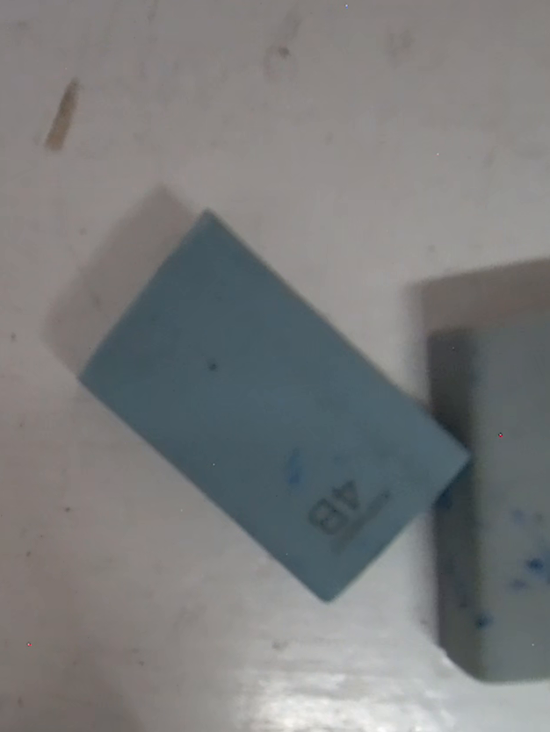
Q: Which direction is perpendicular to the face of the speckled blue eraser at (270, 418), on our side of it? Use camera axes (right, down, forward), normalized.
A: (0.27, 0.02, -0.96)
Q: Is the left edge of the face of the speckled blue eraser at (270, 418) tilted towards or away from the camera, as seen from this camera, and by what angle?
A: 16° towards
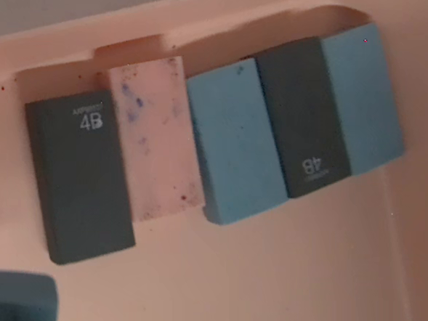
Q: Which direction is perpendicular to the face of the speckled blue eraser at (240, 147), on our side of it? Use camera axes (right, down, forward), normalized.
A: (0.58, 0.10, -0.81)
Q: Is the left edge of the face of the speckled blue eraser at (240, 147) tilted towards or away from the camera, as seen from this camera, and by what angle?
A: 38° towards
